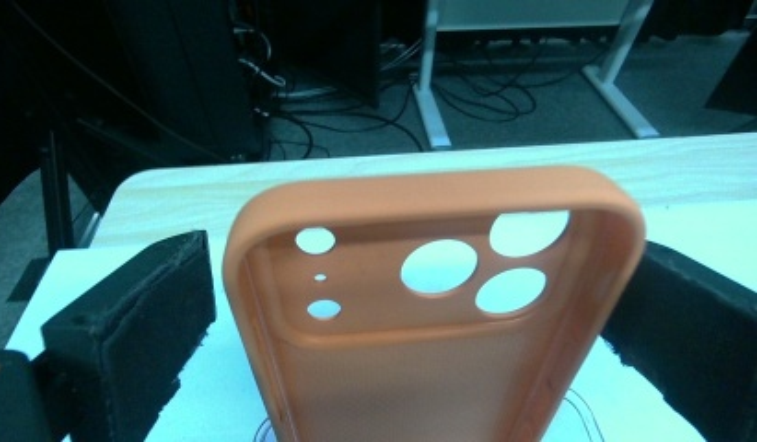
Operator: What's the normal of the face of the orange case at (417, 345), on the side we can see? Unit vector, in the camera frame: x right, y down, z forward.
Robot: [0.12, 0.57, -0.81]
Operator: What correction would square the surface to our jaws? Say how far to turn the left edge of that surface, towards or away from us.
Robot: turn it 5 deg away from us
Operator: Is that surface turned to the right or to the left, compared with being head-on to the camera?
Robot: to the right
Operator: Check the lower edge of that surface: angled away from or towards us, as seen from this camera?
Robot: away from us
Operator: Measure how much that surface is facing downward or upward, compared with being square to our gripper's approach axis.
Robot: 18 deg downward
